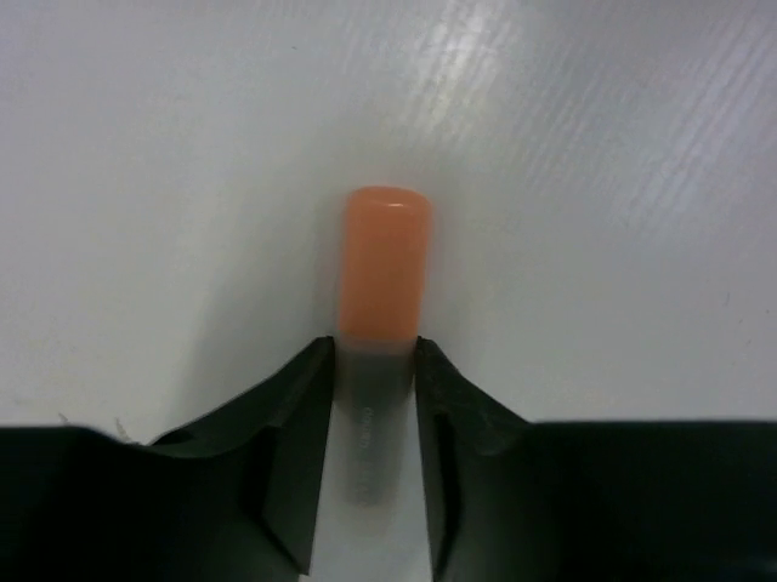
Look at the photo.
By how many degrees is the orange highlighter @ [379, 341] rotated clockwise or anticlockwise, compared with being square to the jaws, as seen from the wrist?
clockwise by 5°
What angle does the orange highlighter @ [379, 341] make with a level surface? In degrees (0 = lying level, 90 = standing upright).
7°
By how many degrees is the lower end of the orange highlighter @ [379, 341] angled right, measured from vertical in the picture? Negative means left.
-3
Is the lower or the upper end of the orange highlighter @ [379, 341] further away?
lower
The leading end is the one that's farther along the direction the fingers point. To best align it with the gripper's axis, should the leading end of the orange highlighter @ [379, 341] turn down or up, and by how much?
turn it down by 61°
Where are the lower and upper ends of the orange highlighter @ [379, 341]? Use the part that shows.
[369, 506] and [388, 187]
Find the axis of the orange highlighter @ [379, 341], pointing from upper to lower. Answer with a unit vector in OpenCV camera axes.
(-0.06, 0.93, 0.36)
